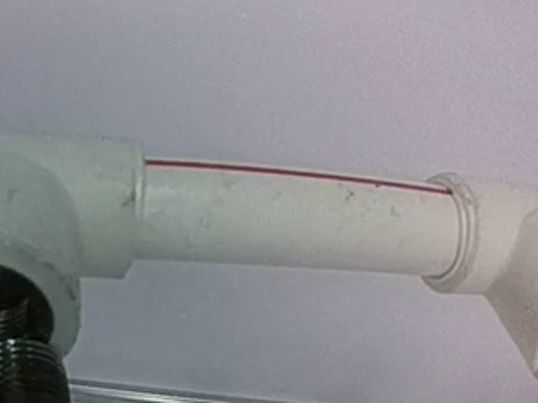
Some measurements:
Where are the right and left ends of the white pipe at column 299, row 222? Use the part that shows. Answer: column 459, row 241 and column 138, row 209
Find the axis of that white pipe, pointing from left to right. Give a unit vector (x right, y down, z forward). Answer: x=0.95, y=0.08, z=0.31
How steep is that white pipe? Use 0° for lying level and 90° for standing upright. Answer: 0 deg
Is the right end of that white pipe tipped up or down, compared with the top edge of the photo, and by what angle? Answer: 6 deg down
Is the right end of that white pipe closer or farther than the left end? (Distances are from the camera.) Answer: farther
